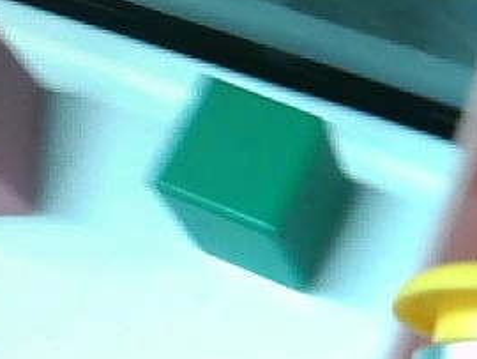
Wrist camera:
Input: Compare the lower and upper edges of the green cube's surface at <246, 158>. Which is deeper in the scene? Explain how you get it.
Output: Normal (right, down, forward): (-0.25, -0.44, -0.86)
Result: the upper edge
